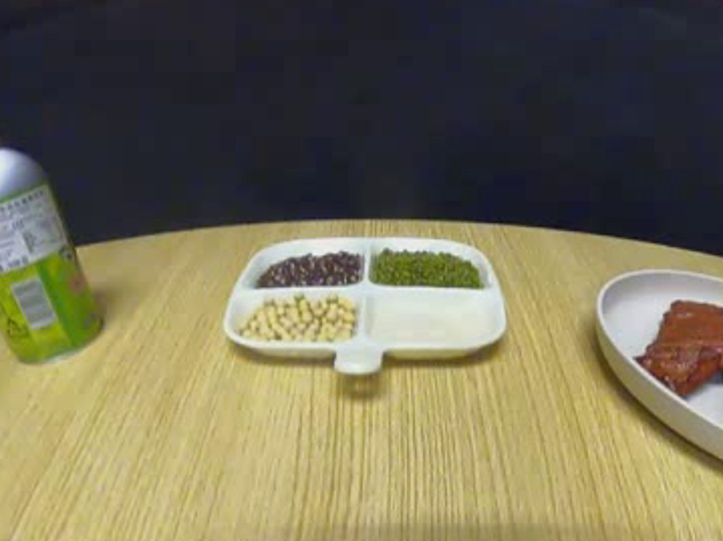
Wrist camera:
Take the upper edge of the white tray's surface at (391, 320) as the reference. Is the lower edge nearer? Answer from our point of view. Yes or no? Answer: yes
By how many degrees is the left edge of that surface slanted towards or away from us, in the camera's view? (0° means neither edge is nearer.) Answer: away from us by 6°
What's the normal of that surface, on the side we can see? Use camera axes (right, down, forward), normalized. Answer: (-0.09, -0.89, -0.44)
